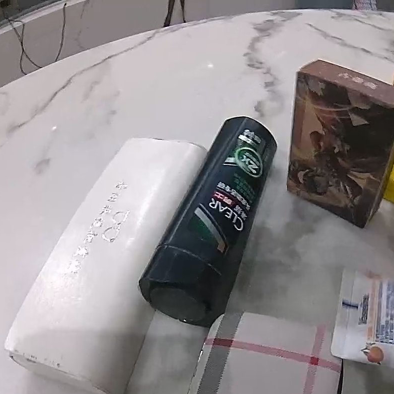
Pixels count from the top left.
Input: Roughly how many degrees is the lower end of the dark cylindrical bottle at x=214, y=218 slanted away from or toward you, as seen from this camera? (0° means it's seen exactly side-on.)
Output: toward by 44 degrees
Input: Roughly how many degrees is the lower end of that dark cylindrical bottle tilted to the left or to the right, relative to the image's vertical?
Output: left by 21 degrees
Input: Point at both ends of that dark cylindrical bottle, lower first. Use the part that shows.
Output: x=178, y=319 and x=255, y=119
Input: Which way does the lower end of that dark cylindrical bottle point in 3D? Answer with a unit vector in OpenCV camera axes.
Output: (-0.29, 0.68, -0.67)
